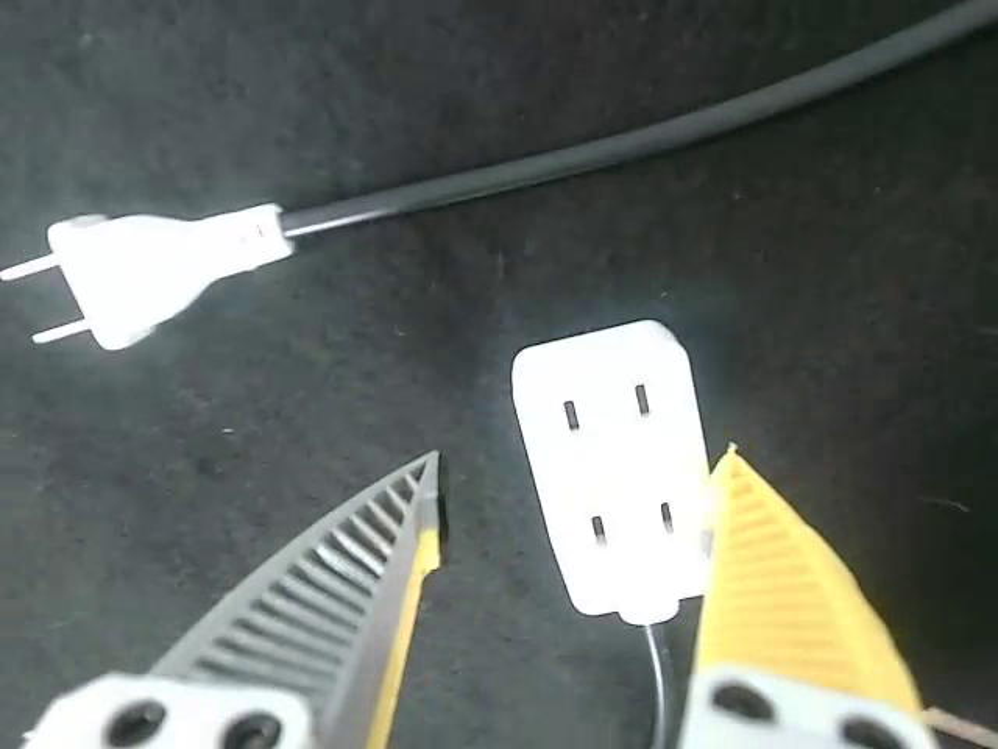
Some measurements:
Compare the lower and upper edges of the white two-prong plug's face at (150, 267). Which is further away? Lower
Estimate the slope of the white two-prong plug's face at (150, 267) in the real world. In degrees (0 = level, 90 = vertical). 2°
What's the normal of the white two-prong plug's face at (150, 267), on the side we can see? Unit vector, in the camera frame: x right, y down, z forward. x=-0.05, y=0.37, z=-0.93
